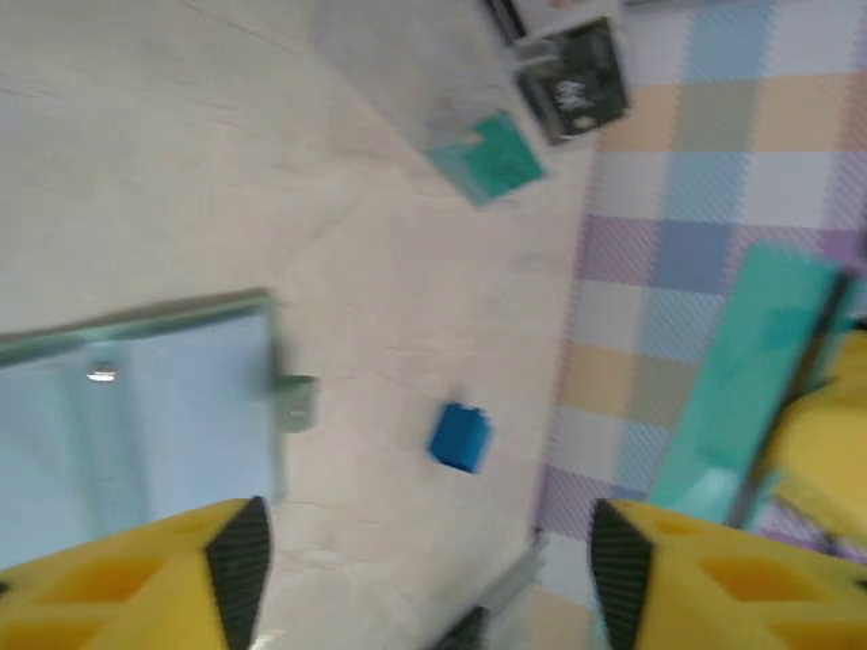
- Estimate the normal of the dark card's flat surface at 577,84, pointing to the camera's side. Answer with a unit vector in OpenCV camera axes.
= [0.20, 0.92, -0.33]
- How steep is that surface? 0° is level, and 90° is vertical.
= 61 degrees
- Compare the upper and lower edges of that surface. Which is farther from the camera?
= The lower edge
